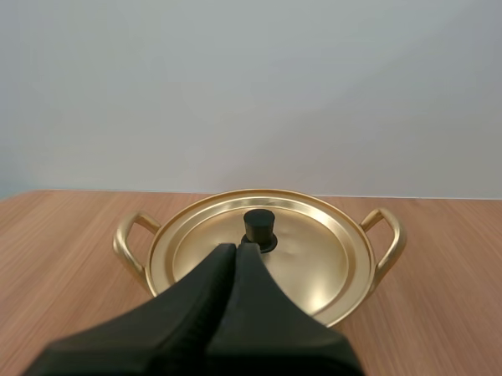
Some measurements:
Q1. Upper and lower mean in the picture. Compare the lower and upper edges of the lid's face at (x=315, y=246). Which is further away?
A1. upper

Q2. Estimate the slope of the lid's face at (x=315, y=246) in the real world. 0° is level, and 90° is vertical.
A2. 3 degrees

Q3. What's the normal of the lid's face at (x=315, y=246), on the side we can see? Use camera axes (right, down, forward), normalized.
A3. x=-0.05, y=-0.88, z=-0.48

